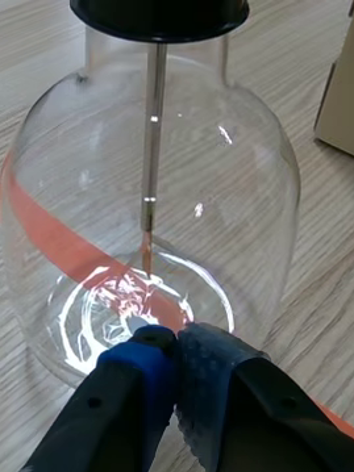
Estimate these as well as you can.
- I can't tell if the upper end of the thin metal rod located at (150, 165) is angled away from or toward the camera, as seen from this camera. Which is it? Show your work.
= Ends: upper (157, 43); lower (145, 273)
Axis, lower to upper (right, down, forward): [0.08, -0.90, -0.42]
Result: Toward.
